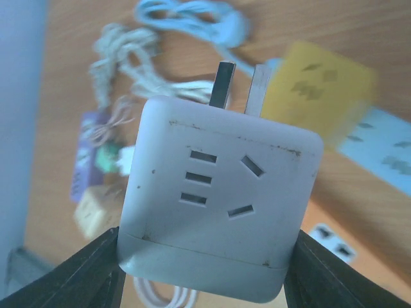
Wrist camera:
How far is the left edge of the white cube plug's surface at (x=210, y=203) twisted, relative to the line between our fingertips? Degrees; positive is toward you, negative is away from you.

0

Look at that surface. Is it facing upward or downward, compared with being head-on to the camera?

down

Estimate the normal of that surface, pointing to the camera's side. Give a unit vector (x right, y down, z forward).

(0.00, 0.10, -0.99)

